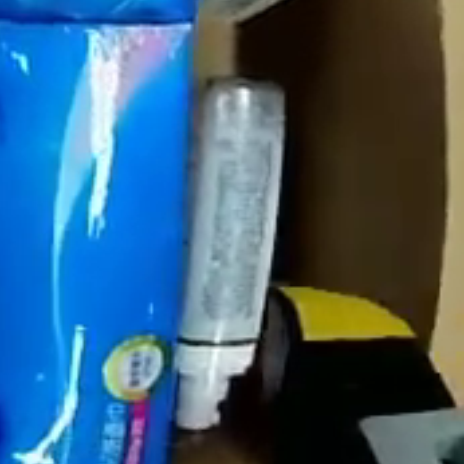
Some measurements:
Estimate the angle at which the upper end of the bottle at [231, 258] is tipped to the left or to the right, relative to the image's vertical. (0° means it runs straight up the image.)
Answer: 8 deg right
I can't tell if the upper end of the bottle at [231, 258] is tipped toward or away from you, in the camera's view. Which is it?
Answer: Toward
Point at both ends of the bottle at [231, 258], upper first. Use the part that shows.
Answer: [248, 79] and [197, 432]
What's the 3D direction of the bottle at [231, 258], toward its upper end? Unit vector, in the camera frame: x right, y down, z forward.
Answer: x=0.10, y=-0.98, z=-0.14
